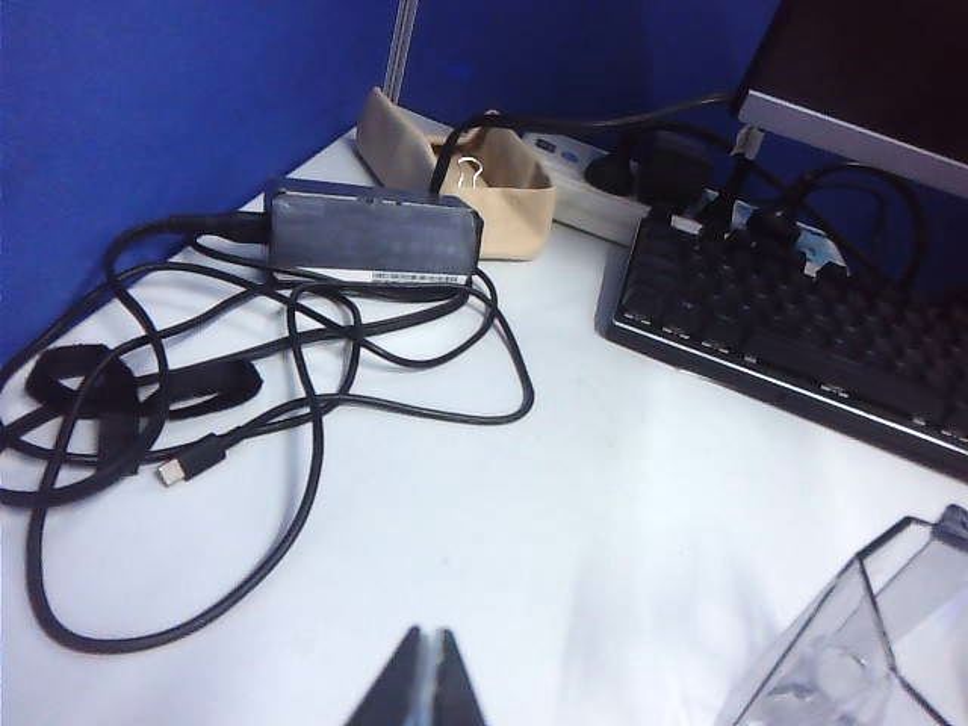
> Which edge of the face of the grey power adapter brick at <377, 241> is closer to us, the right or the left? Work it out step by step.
Normal (right, down, forward): [0.31, 0.49, -0.82]
Result: The left edge
